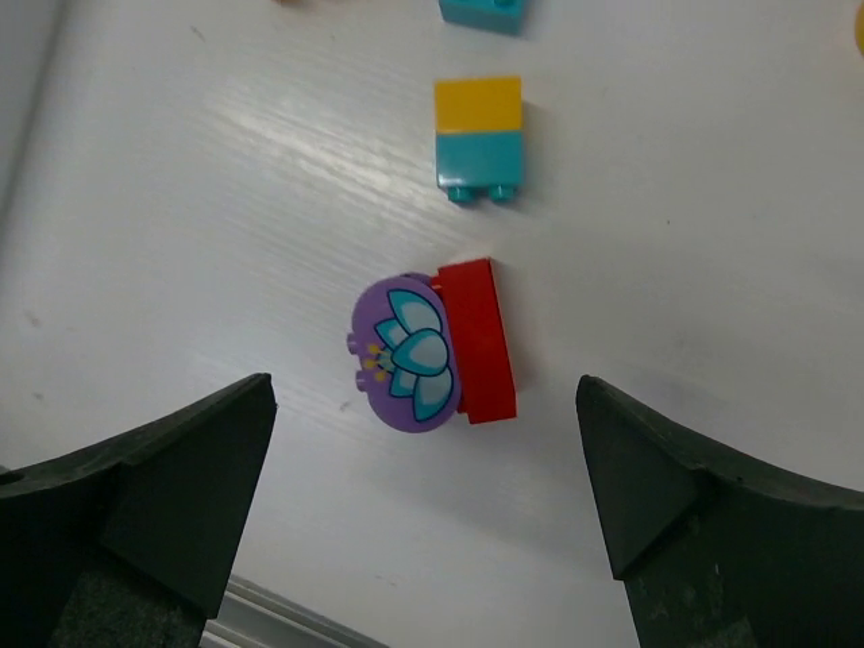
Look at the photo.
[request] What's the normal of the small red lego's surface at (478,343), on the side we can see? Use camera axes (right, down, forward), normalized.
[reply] [-0.13, 0.15, -0.98]
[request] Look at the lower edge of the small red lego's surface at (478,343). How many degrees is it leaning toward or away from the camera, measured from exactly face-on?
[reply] away from the camera by 11°
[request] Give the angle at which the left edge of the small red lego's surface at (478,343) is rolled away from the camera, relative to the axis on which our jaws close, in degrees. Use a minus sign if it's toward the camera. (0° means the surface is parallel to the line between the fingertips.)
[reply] 6
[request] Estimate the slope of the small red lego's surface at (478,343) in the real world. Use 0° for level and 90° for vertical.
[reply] 0°
